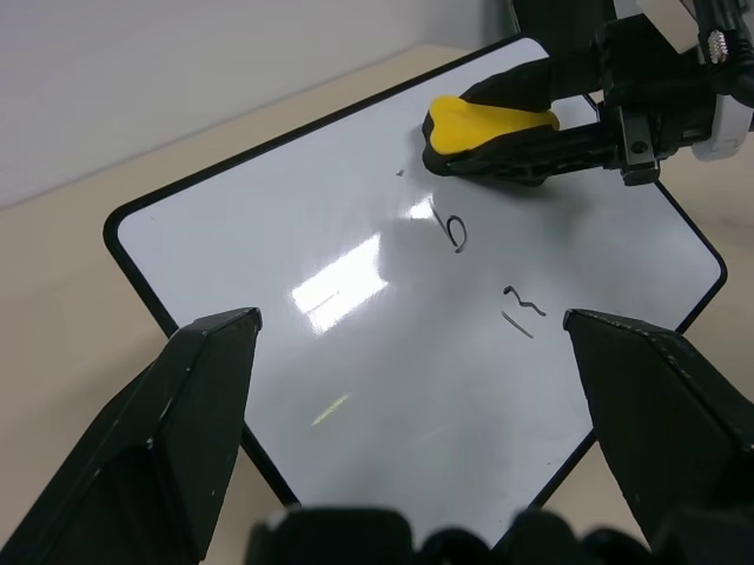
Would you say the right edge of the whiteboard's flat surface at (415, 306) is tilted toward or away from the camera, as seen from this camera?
away from the camera
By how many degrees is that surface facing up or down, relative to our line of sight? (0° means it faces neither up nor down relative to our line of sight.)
17° up
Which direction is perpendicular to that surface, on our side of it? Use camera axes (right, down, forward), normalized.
x=0.33, y=-0.32, z=-0.89
